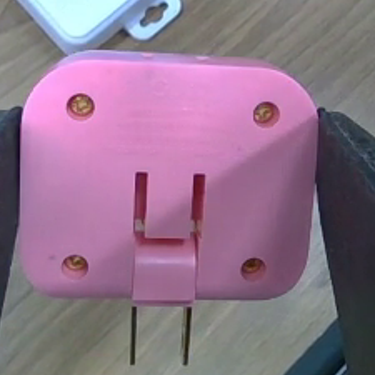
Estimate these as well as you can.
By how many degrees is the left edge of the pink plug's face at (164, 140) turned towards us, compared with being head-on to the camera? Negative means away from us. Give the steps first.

Normal (right, down, forward): x=0.09, y=0.28, z=-0.95
Result: 3

